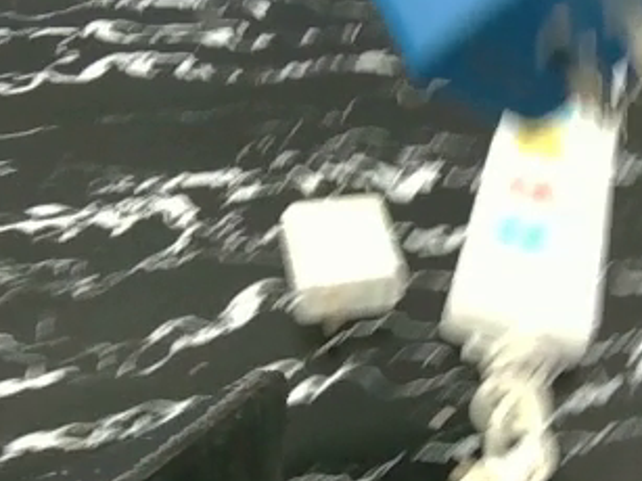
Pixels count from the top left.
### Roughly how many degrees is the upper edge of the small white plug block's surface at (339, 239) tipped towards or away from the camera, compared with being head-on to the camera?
Away by 43°

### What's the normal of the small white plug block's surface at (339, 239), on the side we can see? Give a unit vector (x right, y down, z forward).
x=0.03, y=-0.68, z=-0.74

